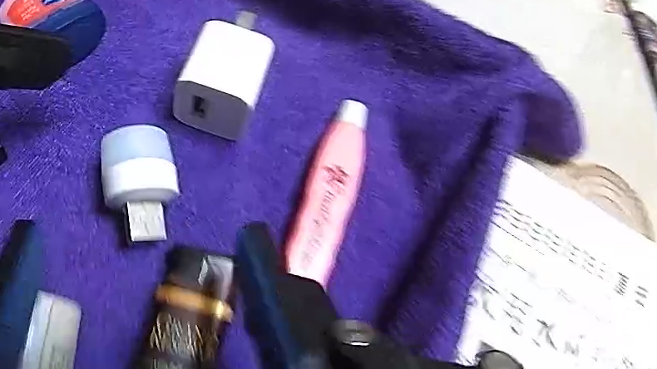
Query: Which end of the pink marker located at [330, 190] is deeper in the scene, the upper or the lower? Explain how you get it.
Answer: Ends: upper [356, 101]; lower [300, 278]
Axis, lower to upper (right, down, forward): (0.26, -0.84, 0.48)
Result: upper
